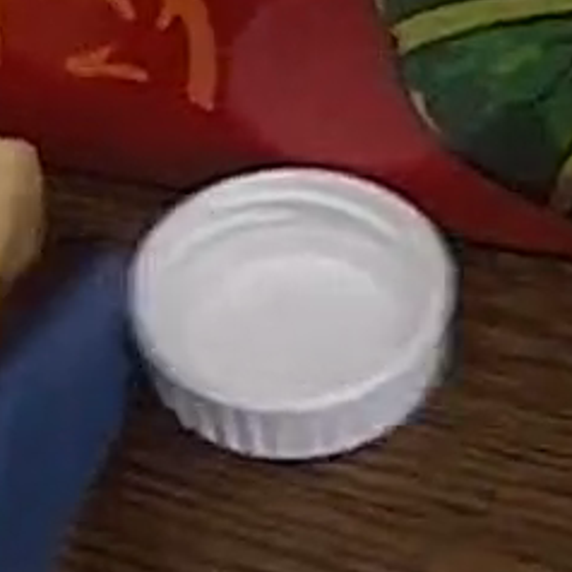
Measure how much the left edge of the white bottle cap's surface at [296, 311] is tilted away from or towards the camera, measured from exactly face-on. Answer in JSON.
{"direction": "away", "degrees": 2}
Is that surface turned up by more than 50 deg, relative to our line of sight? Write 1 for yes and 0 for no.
0
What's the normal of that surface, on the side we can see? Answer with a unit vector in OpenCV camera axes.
(-0.04, -0.58, -0.81)
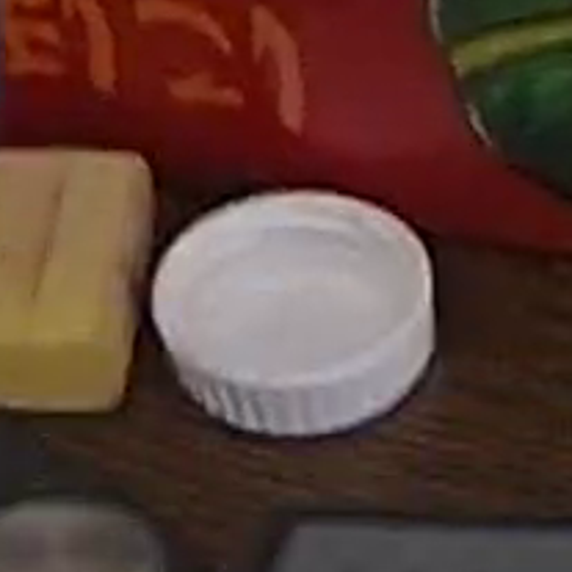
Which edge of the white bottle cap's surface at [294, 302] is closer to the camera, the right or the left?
the right edge
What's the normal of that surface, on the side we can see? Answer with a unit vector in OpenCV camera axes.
(-0.13, -0.65, -0.75)
